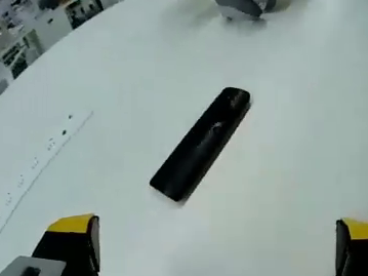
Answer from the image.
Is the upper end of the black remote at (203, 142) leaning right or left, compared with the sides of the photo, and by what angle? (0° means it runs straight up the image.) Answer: 37 degrees right
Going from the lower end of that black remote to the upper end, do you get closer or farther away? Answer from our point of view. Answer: farther away
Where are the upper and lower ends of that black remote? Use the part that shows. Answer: (243, 89) and (163, 195)
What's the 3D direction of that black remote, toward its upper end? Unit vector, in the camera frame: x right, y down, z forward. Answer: (0.59, -0.73, 0.33)
